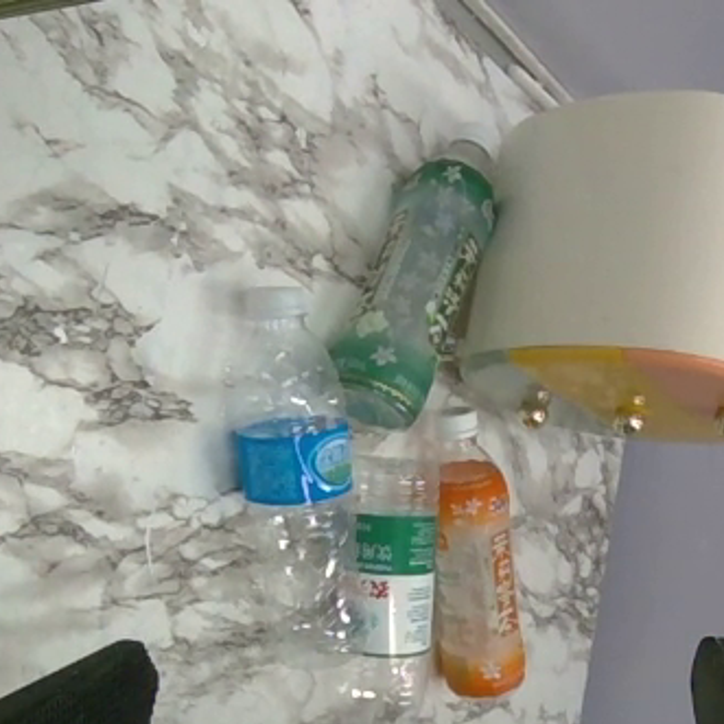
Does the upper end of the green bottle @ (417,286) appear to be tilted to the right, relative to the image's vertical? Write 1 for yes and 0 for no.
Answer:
1
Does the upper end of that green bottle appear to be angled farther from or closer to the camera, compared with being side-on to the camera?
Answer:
farther from the camera
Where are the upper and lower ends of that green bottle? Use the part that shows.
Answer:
(469,139) and (369,424)
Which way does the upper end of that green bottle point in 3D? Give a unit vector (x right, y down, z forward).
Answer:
(0.32, -0.86, 0.41)
